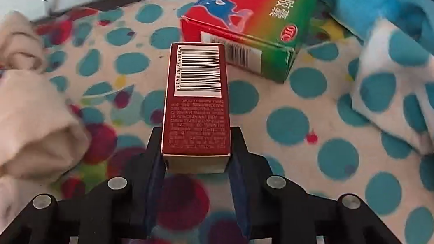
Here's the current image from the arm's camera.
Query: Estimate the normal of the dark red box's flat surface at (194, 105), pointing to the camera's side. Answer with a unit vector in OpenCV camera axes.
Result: [0.05, -0.42, -0.91]
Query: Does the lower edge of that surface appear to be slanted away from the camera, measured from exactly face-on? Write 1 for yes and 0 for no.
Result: 0
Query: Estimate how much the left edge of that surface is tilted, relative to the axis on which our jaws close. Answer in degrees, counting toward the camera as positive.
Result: -1
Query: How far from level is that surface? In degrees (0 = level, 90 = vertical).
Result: 8 degrees
